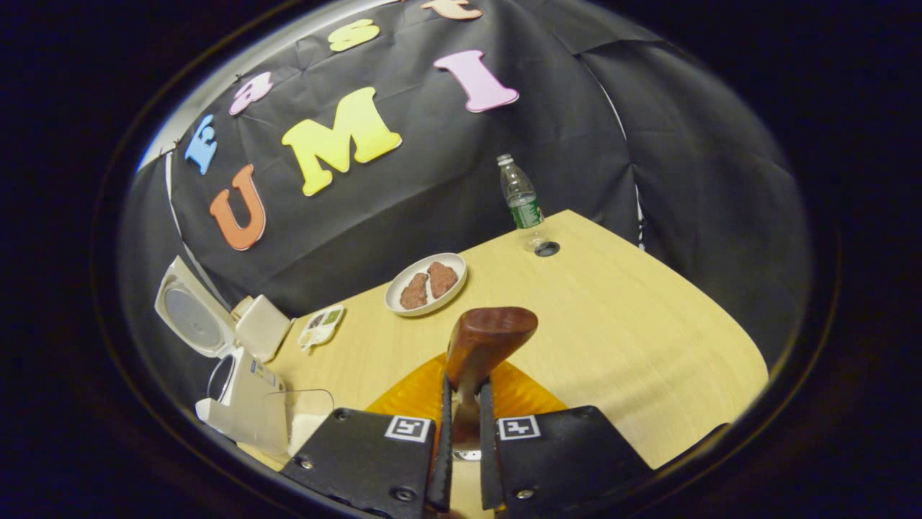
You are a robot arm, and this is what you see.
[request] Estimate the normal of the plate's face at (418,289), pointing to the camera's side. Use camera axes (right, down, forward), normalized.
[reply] (-0.42, -0.77, -0.49)
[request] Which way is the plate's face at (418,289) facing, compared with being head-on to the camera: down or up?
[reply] up
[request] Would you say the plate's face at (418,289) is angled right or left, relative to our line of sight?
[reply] left
